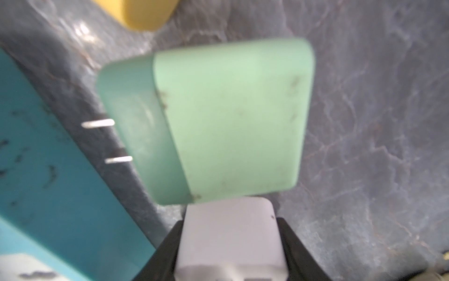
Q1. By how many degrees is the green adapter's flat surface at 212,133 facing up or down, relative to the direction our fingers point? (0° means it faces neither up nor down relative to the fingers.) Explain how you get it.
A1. Normal (right, down, forward): (0.05, 0.51, -0.86)
Fingers: (0.01, -0.46, 0.89)
Result: 4° down.

